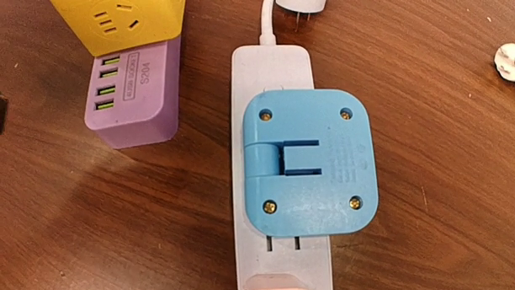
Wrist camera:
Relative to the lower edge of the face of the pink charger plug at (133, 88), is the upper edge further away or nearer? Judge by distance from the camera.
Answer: further away
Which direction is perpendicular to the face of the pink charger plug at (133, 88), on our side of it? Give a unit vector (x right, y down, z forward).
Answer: (0.00, -0.33, -0.94)
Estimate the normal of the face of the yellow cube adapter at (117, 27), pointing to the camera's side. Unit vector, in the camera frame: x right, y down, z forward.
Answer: (0.10, 0.92, -0.37)
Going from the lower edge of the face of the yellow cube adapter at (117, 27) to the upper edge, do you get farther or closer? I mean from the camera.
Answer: closer
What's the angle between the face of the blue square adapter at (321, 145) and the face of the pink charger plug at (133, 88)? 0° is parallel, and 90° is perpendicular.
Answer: 3°
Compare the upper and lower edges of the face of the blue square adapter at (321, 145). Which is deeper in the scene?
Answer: the upper edge
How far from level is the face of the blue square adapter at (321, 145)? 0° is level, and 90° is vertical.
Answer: 3°
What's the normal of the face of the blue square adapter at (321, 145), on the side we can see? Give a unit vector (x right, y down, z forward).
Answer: (-0.05, -0.32, -0.94)
